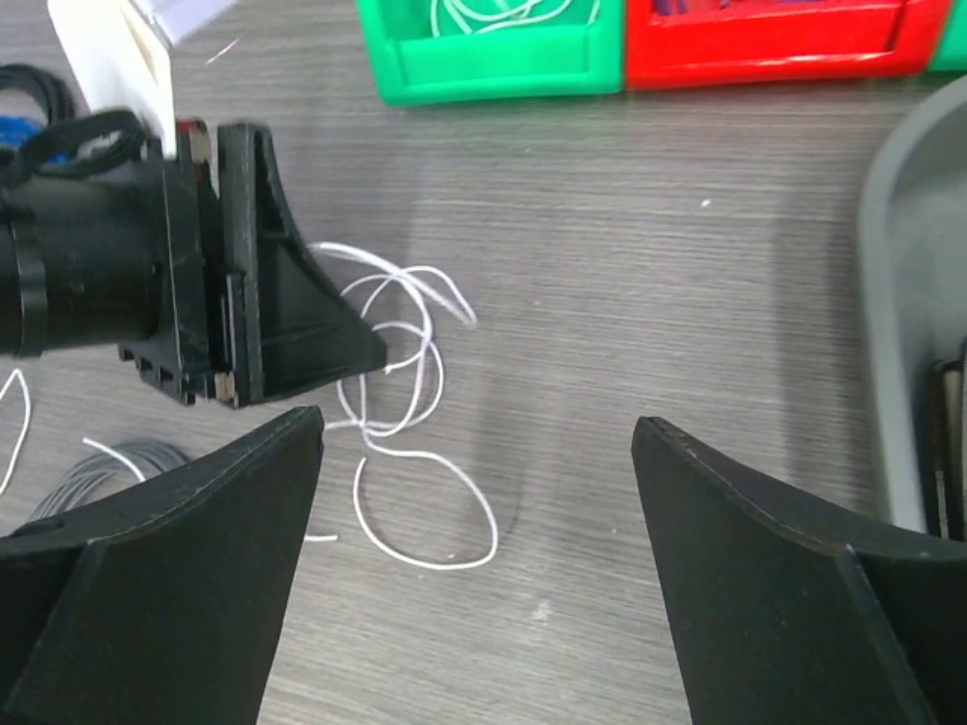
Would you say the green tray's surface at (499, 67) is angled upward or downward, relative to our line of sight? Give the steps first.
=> Normal (right, down, forward): [-0.26, 0.59, -0.77]
Result: downward
